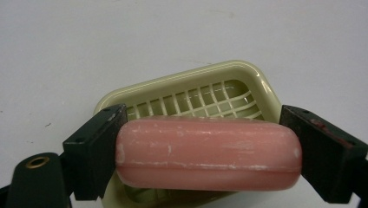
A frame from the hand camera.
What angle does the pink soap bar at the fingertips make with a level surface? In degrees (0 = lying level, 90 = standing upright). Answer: 1°
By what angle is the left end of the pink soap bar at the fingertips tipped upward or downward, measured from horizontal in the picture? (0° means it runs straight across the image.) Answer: 2° up
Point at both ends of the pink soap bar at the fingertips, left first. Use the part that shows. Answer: (115, 151) and (301, 158)
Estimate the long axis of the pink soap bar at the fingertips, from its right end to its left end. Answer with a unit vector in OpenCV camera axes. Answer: x=-1.00, y=-0.04, z=0.00
